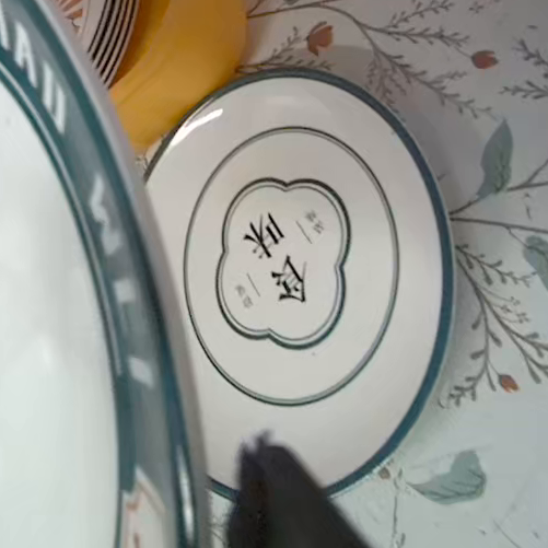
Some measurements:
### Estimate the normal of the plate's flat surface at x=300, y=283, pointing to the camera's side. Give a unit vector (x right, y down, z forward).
(-0.63, -0.13, -0.77)

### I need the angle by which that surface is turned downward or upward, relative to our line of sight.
9° upward

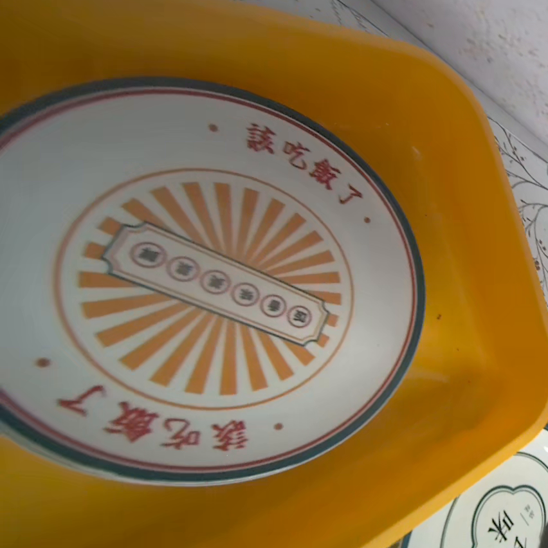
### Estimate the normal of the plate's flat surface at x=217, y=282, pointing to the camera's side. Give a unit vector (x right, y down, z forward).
(0.21, -0.26, -0.94)

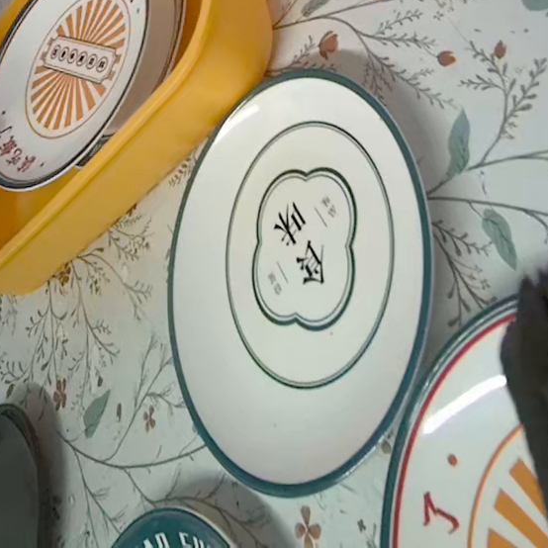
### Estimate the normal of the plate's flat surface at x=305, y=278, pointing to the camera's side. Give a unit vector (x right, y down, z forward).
(-0.71, -0.11, -0.69)

